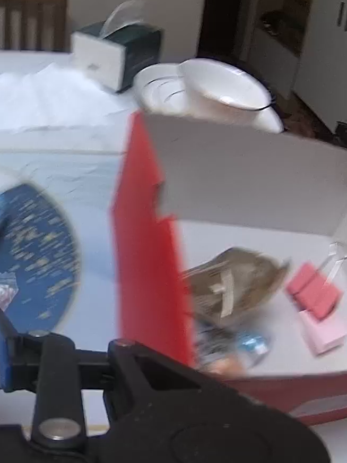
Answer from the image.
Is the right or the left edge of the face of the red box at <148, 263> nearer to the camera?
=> the right edge
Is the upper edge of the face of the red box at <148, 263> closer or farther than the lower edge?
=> farther
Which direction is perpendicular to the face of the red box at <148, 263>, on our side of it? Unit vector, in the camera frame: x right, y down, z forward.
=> [-0.93, -0.08, -0.35]
